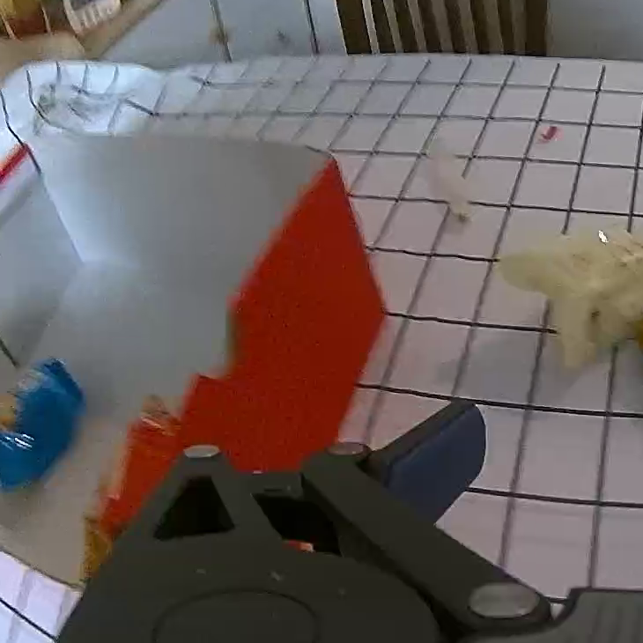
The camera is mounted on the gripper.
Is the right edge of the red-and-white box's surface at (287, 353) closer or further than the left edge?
Further.
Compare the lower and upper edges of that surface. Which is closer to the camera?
The upper edge.
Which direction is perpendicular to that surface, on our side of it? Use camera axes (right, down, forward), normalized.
x=0.85, y=0.12, z=-0.51
